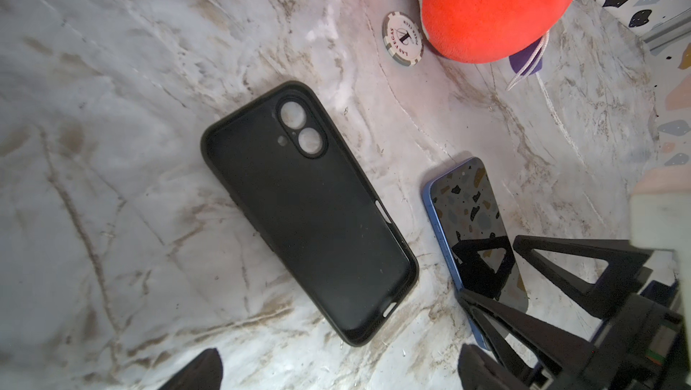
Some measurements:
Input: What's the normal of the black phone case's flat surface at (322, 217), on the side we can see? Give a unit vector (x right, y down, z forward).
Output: x=0.42, y=-0.15, z=-0.89
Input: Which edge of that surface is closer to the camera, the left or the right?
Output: Left
